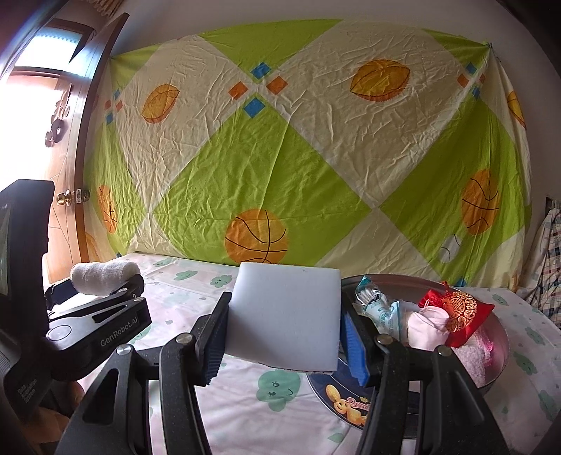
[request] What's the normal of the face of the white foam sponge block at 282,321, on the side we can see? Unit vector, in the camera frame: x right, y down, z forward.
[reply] [-0.11, -0.62, -0.77]
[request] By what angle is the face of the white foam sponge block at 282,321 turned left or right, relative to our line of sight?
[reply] 6 degrees left.
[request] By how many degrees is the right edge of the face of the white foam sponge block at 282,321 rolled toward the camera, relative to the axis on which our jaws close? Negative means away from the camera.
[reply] 6
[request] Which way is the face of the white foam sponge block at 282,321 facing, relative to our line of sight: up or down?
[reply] Up.
